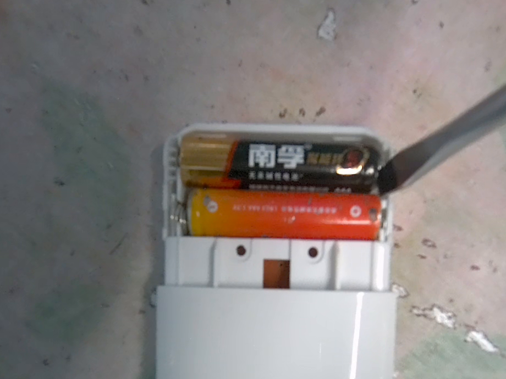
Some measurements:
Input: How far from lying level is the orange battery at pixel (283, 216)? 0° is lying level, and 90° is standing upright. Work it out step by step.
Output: Ends: right (382, 220); left (187, 212)
Axis, left to right (right, down, forward): (1.00, 0.03, -0.06)
Up: (-0.04, -0.21, -0.98)
Result: 1 degree
